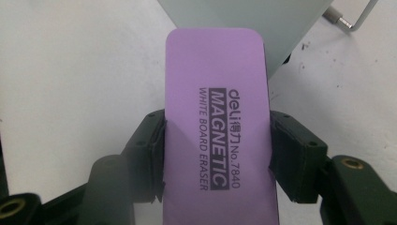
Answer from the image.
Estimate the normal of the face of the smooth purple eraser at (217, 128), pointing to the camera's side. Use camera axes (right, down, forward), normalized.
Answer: x=-0.02, y=-0.16, z=-0.99
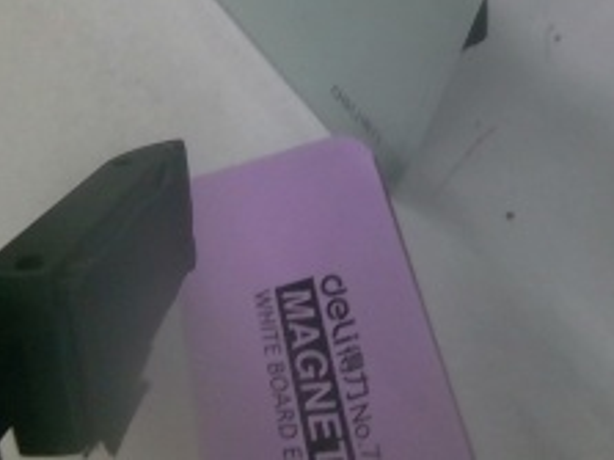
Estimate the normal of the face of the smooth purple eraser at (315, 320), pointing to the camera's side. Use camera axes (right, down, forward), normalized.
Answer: x=-0.18, y=-0.34, z=-0.92
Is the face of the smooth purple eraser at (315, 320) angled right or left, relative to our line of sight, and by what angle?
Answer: left by 10°
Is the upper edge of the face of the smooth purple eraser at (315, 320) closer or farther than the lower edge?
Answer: farther
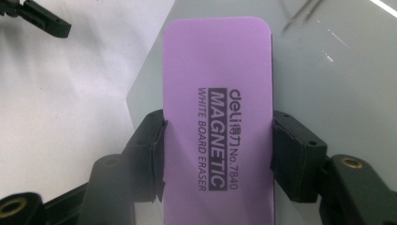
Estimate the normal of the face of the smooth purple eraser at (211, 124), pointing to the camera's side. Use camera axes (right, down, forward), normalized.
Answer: x=-0.10, y=-0.03, z=-0.99
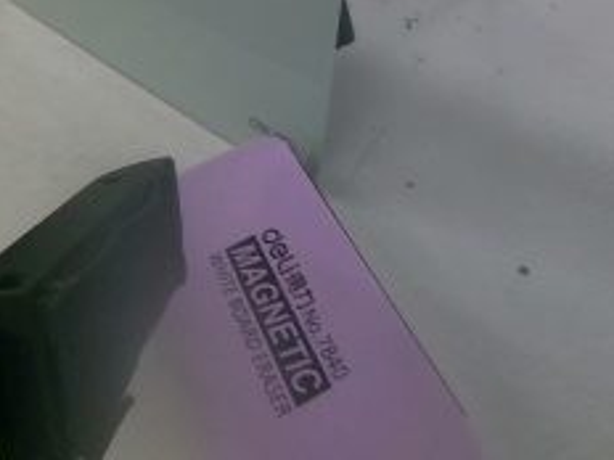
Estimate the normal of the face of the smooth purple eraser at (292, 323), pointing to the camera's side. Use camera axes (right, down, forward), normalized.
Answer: x=-0.18, y=-0.52, z=-0.83
